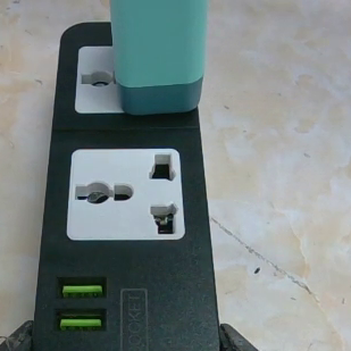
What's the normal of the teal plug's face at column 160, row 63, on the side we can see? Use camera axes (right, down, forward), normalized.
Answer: (0.04, 0.66, -0.75)
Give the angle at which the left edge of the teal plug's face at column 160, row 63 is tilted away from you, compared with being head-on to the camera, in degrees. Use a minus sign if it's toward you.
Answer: -1
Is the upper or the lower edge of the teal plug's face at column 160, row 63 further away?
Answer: Lower.
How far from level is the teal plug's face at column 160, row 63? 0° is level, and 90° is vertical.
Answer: 79 deg.
